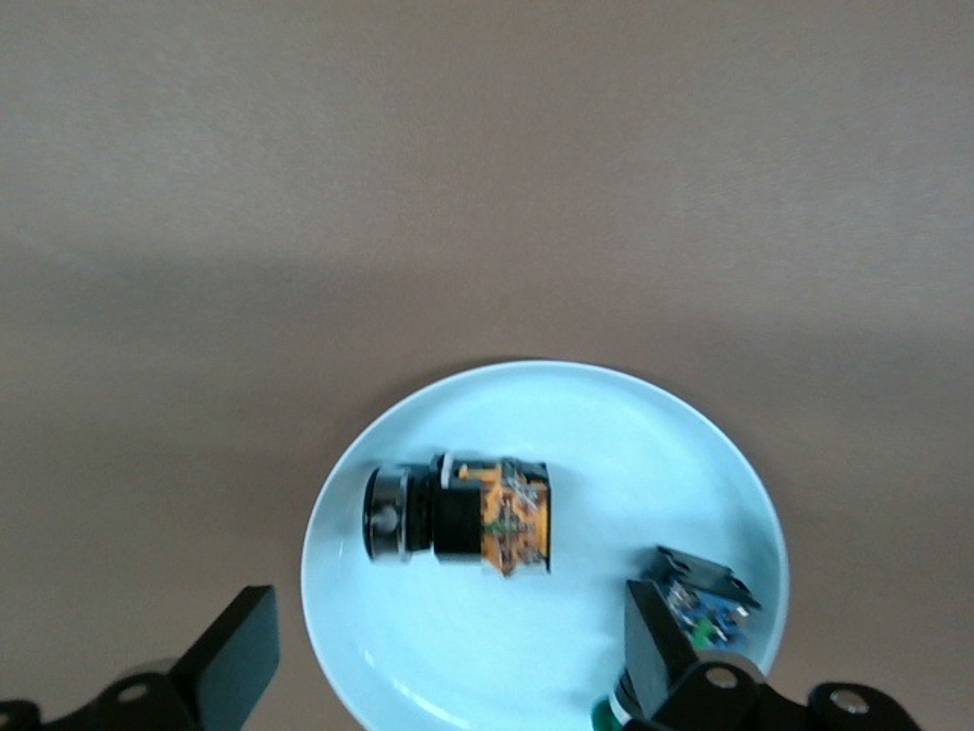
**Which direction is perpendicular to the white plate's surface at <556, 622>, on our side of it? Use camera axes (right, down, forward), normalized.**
x=-0.06, y=0.18, z=-0.98

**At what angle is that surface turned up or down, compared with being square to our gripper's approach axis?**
6 degrees down

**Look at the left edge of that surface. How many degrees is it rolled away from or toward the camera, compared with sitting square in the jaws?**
3 degrees away

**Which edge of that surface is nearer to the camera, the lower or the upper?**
upper

